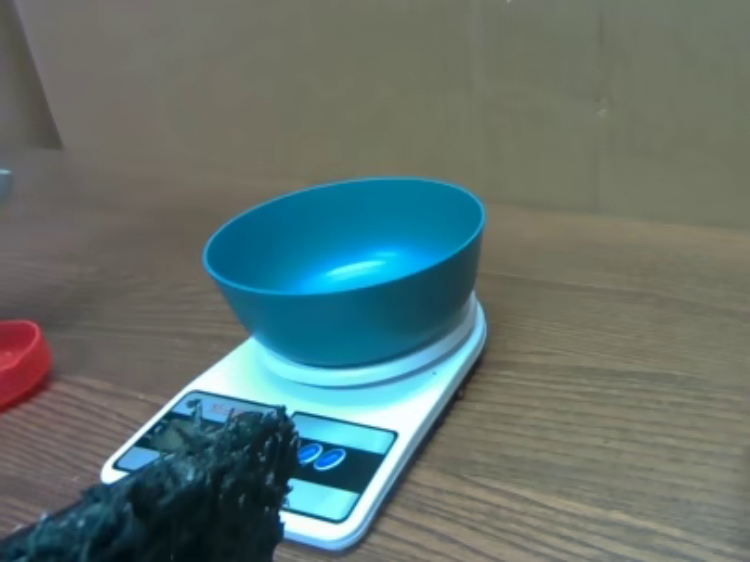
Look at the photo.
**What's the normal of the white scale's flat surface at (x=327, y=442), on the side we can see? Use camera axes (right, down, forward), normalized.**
x=-0.20, y=-0.81, z=-0.55

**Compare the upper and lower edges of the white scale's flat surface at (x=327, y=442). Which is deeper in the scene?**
Upper.

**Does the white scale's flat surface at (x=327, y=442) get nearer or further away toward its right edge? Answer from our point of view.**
Nearer.

